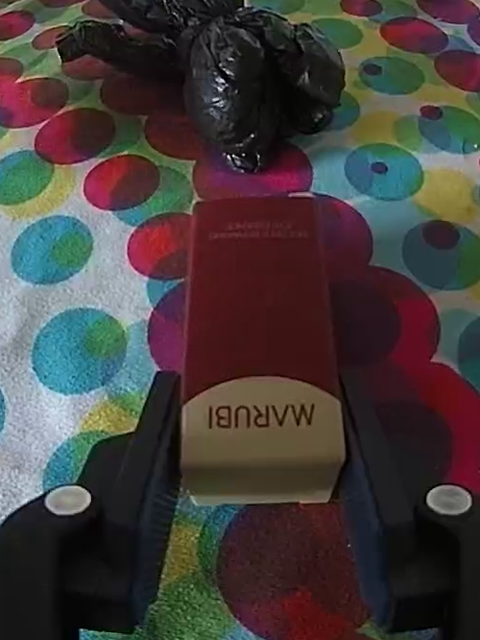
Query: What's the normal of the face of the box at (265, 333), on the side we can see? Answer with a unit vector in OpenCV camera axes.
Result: x=-0.01, y=-0.53, z=-0.85
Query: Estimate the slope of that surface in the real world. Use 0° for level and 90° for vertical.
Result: 2°
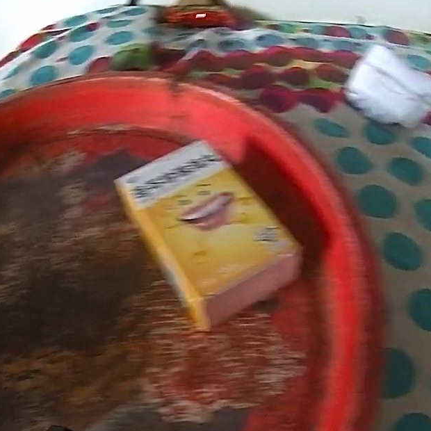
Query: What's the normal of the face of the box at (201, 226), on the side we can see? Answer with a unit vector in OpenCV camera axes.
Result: x=-0.09, y=-0.62, z=-0.78
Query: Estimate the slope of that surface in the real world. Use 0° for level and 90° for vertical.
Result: 2°
